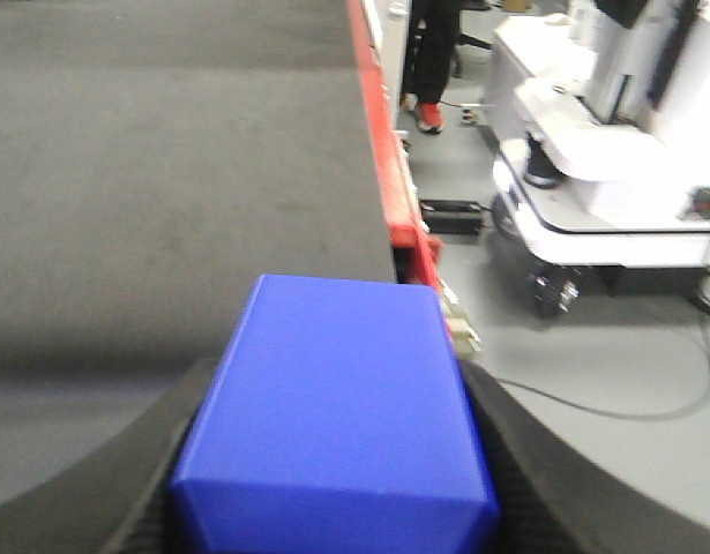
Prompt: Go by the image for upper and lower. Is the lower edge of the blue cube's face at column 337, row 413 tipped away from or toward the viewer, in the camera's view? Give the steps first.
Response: Normal (right, down, forward): (0.05, -0.89, -0.45)
Result: toward the viewer

